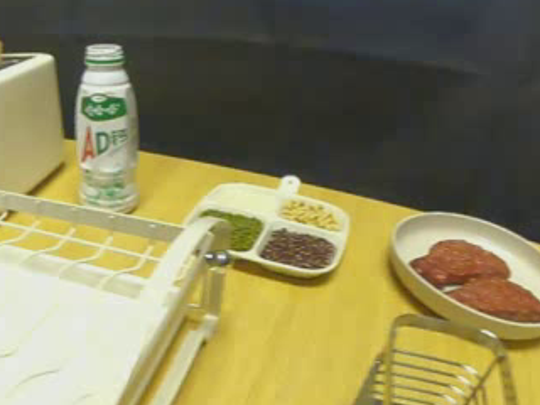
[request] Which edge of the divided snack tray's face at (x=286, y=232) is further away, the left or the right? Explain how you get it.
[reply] Normal (right, down, forward): (0.15, -0.88, -0.45)
Result: right
